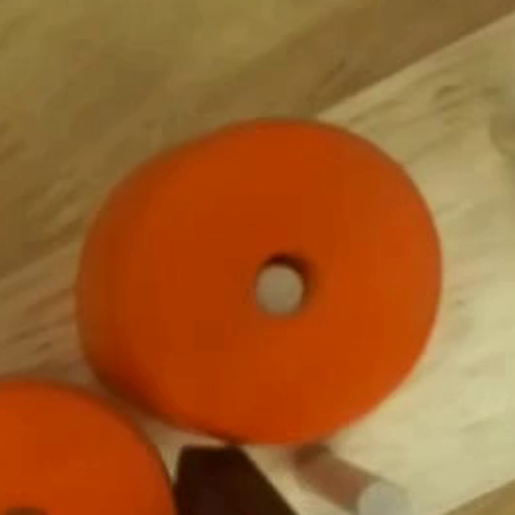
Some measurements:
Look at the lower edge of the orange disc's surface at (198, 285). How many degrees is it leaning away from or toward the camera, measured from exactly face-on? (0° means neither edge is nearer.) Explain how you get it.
Normal (right, down, forward): (0.27, 0.08, -0.96)
Result: 6° away
